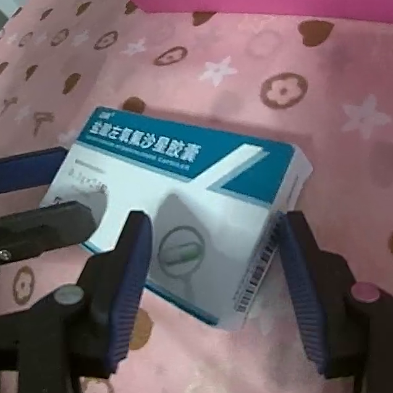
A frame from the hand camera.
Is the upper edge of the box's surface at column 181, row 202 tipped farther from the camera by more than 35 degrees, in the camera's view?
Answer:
no
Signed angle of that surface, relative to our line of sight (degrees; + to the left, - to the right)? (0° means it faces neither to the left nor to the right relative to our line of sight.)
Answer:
31
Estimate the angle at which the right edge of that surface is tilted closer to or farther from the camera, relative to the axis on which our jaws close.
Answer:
closer by 25 degrees
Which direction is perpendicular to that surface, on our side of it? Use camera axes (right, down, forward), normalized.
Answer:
(-0.46, -0.32, -0.83)
